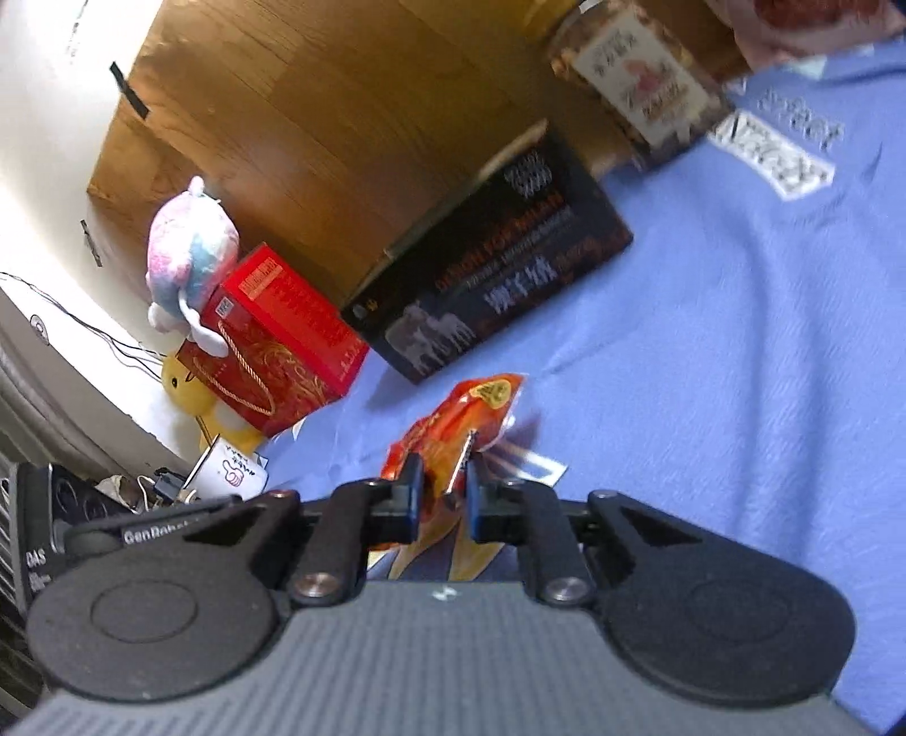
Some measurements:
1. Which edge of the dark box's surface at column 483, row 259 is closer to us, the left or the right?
Right.
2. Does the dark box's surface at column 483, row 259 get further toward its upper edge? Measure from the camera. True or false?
False.
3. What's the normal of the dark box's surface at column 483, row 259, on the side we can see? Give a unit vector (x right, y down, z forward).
[-0.20, 0.62, -0.76]
